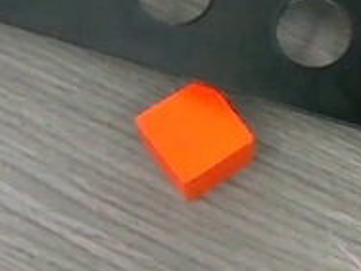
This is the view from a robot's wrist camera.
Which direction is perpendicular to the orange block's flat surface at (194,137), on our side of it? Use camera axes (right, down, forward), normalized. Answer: (-0.06, -0.26, -0.96)
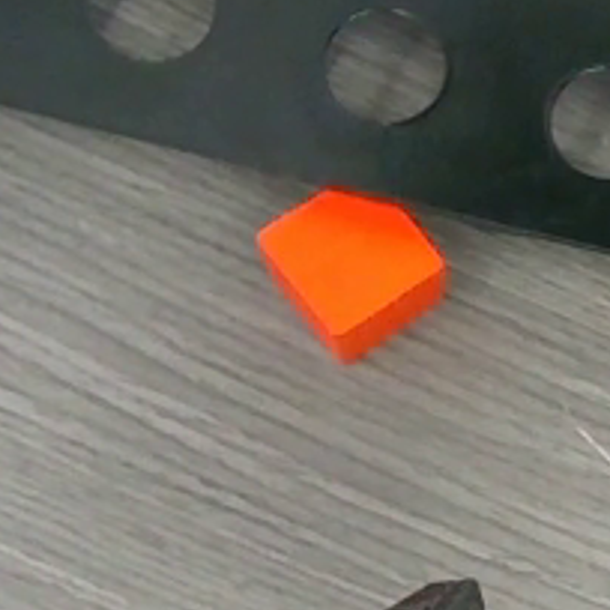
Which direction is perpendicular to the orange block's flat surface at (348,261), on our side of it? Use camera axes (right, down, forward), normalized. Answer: (-0.18, -0.19, -0.97)
